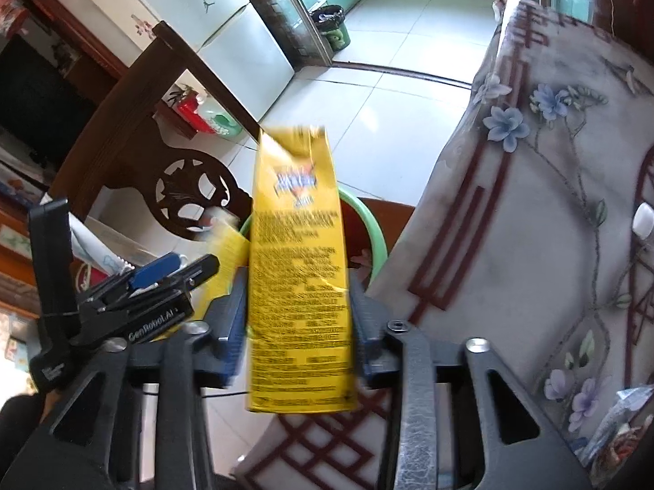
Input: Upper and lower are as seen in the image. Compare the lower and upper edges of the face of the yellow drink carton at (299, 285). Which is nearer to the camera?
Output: Lower.
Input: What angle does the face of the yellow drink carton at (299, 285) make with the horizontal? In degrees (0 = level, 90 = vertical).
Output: 25°.
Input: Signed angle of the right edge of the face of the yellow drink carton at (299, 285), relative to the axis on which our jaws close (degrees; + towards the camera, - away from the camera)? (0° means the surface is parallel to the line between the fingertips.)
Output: 1
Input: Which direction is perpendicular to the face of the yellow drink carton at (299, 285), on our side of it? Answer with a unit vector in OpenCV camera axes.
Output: x=0.09, y=-0.30, z=-0.95
